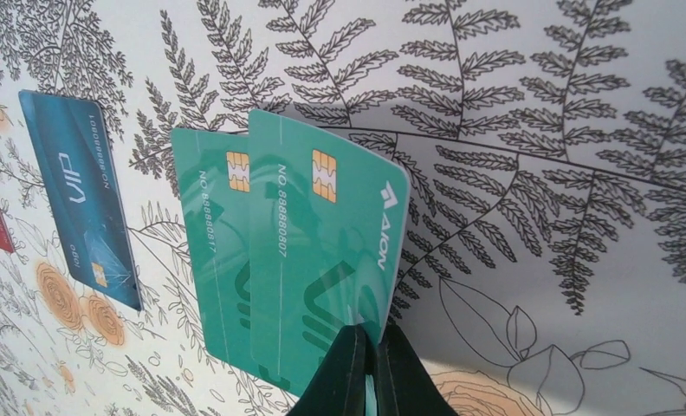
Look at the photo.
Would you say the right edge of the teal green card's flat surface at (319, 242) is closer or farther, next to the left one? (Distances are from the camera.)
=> closer
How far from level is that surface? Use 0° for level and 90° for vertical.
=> 3°
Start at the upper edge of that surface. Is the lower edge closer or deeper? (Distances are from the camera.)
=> deeper
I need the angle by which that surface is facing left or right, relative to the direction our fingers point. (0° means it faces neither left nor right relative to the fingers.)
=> 28° left
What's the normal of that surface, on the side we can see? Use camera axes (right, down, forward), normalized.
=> (-0.55, 0.29, -0.78)
